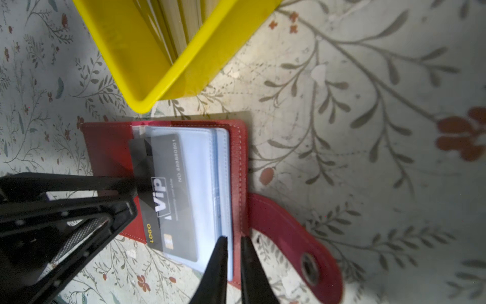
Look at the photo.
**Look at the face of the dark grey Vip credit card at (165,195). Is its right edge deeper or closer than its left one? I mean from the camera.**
Closer

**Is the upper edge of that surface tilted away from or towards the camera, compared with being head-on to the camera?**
Towards the camera

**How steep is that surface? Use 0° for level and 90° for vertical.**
3 deg

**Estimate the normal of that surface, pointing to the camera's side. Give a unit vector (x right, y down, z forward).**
x=-0.36, y=0.21, z=-0.91

